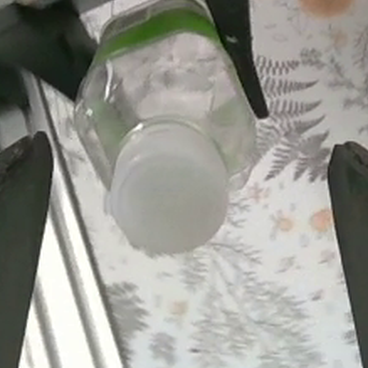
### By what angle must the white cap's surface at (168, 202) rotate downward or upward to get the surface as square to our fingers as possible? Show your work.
Normal (right, down, forward): (0.08, 0.46, -0.89)
Fingers: (0.02, -0.86, 0.50)
Result: turn it 32 degrees down

